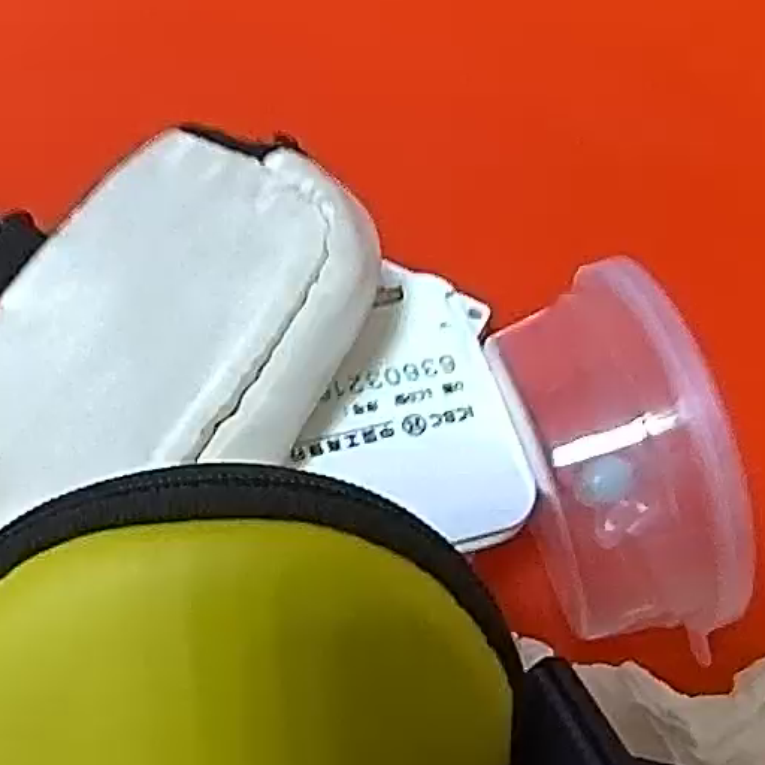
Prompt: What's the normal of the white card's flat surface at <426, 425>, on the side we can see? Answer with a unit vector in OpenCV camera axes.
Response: [0.09, -0.51, -0.85]

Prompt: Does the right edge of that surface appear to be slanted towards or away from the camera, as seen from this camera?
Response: away

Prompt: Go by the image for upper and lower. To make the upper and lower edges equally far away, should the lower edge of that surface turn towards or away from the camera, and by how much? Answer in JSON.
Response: {"turn": "away", "degrees": 28}

